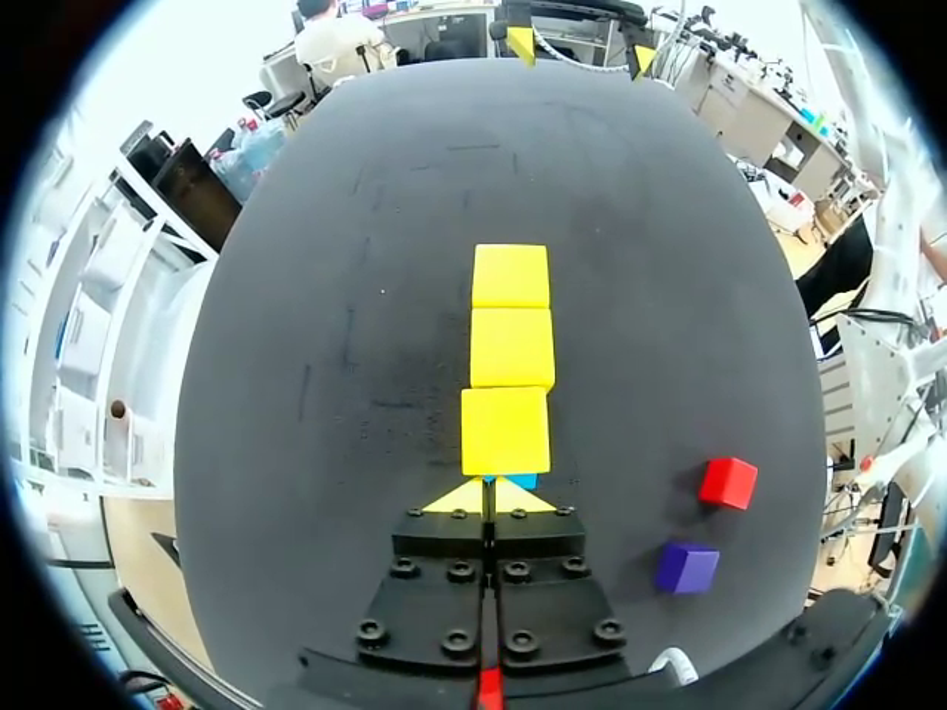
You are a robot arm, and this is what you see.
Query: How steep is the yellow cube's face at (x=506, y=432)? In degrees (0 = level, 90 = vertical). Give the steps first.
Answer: Normal (right, down, forward): x=-0.08, y=-0.32, z=-0.94
Up: x=-0.07, y=-0.31, z=-0.95
Result: 1°.
